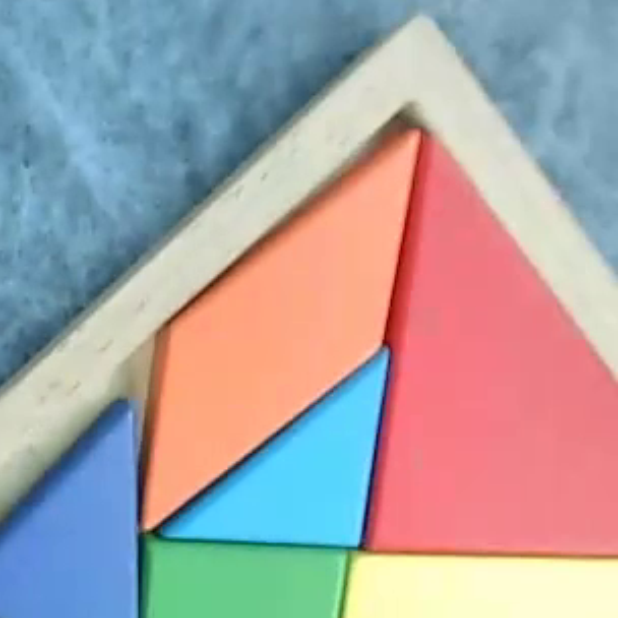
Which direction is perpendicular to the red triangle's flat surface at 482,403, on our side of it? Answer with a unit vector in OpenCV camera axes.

(0.37, 0.06, -0.93)

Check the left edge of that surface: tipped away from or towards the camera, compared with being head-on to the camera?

towards

